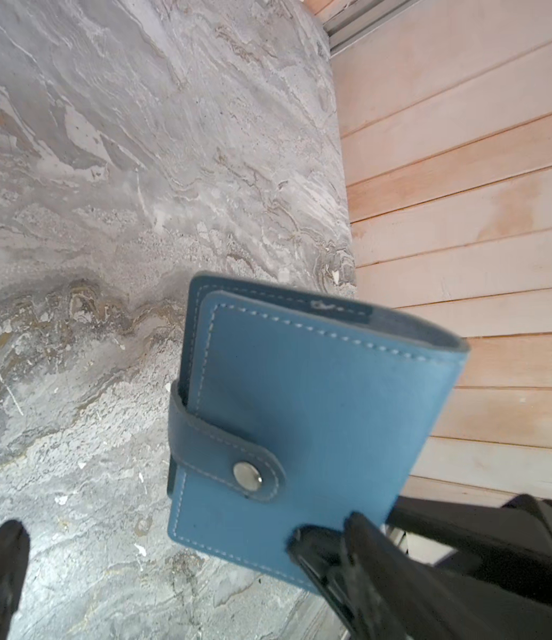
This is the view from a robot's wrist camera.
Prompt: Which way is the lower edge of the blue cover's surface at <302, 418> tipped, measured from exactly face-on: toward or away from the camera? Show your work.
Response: Normal (right, down, forward): x=-0.04, y=0.41, z=-0.91
Result: away from the camera

